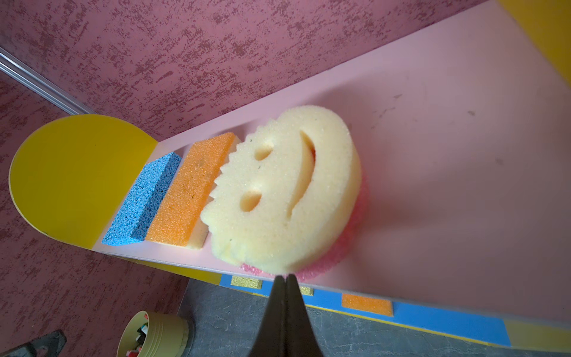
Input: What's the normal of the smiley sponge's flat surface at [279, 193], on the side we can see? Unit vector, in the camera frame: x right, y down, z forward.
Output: [-0.49, -0.51, -0.70]
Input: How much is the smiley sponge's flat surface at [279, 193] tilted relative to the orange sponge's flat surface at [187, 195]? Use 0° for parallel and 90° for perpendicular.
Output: 0 deg
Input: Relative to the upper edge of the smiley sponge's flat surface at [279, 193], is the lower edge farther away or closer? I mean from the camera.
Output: Closer
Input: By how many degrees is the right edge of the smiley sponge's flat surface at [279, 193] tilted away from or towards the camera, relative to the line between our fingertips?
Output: Towards the camera by 31 deg
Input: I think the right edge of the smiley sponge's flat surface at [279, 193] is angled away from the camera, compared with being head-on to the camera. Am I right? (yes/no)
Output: No
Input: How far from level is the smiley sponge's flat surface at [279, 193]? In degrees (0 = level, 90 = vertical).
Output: 1 deg
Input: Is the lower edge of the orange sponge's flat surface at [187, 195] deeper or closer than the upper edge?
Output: Closer
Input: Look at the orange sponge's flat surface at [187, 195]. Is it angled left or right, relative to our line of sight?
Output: Left
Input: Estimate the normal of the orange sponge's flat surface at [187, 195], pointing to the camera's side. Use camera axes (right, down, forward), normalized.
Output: [-0.48, -0.52, -0.71]
